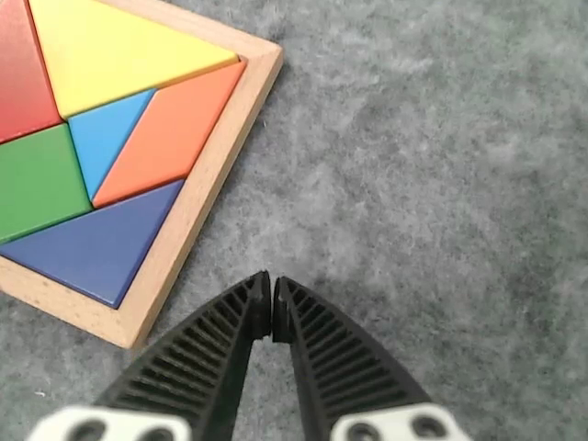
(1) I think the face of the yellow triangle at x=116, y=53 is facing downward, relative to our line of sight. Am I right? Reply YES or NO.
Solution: NO
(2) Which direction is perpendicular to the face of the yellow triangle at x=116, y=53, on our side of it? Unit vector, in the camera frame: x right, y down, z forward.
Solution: (-0.04, -0.27, -0.96)
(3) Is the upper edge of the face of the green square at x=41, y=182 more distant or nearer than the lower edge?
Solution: More distant.
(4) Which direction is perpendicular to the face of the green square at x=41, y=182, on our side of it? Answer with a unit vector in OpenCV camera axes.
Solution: (-0.02, -0.26, -0.97)
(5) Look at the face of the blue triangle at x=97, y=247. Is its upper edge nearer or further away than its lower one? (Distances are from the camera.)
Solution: Further away.
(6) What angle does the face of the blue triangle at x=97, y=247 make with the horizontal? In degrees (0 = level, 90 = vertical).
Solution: 1°.
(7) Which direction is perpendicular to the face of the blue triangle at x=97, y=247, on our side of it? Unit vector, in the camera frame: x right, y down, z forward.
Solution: (-0.02, -0.24, -0.97)
